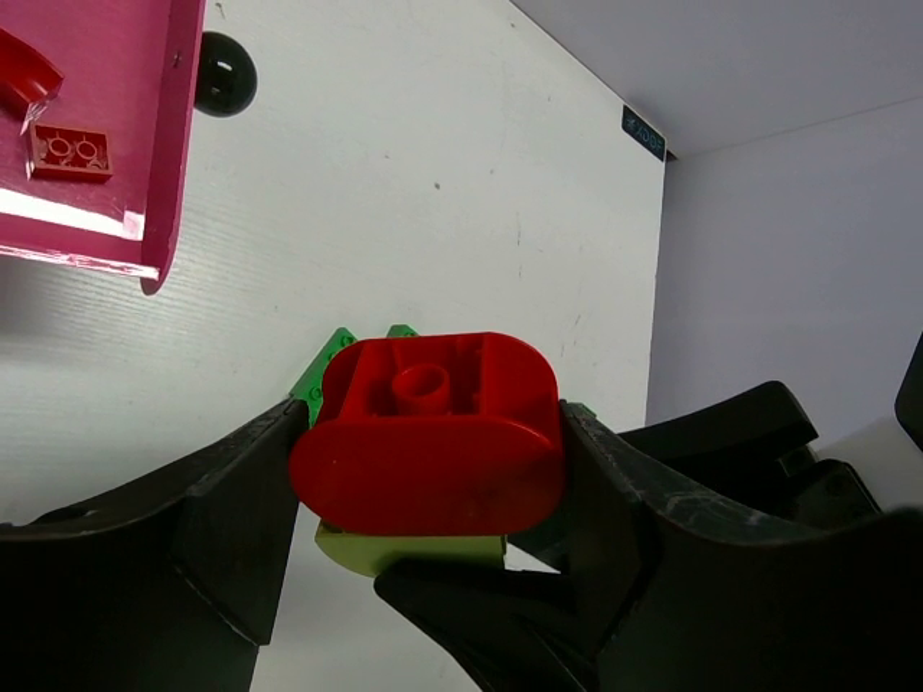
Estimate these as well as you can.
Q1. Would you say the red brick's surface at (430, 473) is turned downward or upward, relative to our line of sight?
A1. down

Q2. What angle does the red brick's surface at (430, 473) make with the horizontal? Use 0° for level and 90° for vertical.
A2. 54°

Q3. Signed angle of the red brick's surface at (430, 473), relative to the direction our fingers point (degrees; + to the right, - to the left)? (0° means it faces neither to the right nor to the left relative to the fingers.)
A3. -3

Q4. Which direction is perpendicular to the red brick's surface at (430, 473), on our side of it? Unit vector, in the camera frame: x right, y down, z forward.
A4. (-0.05, 0.50, -0.86)

